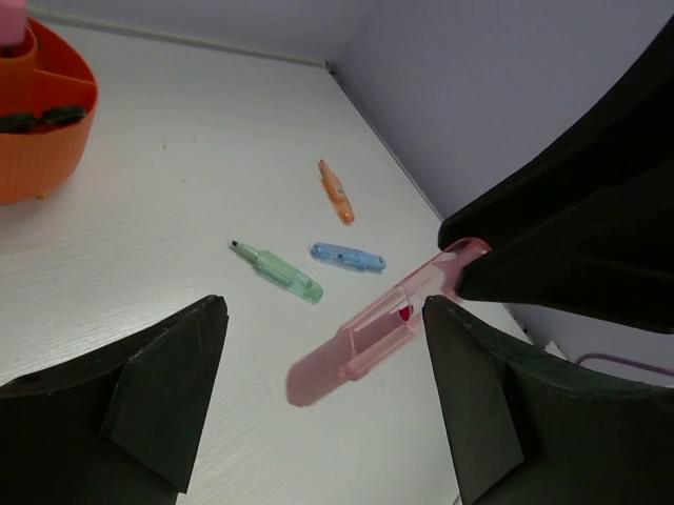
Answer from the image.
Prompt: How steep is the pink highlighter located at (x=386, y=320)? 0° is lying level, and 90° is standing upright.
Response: 81°

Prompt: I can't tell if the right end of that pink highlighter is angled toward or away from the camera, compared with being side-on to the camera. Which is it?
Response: toward

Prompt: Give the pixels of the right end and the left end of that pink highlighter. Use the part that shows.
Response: (x=479, y=237) and (x=291, y=405)

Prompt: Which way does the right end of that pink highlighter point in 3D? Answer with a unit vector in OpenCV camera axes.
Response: x=0.57, y=-0.65, z=-0.51

